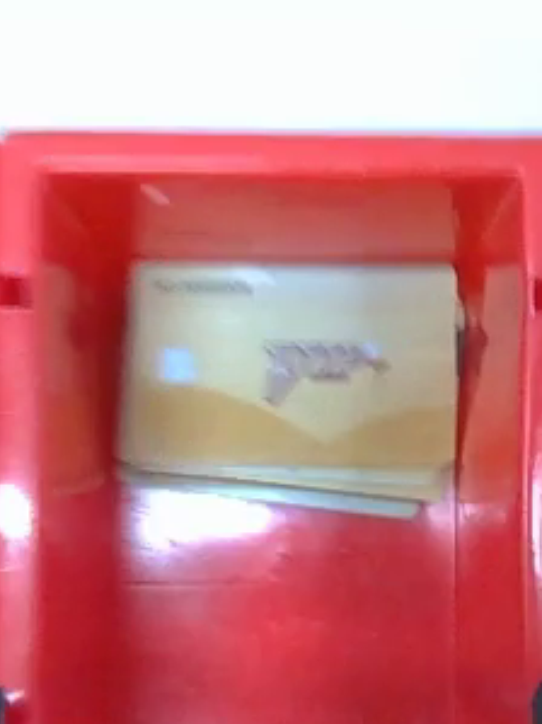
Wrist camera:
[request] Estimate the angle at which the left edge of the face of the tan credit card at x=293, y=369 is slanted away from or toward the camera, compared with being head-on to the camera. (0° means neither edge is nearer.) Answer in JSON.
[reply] {"direction": "away", "degrees": 1}
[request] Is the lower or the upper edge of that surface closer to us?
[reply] lower
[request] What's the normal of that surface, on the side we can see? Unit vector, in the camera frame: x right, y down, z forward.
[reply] (-0.04, -0.19, -0.98)
